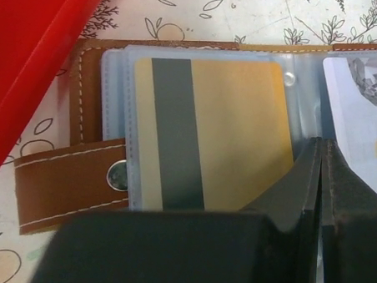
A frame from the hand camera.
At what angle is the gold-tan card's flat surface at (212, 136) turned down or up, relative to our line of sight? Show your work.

Normal (right, down, forward): x=0.14, y=-0.10, z=-0.99
Result: 6° up

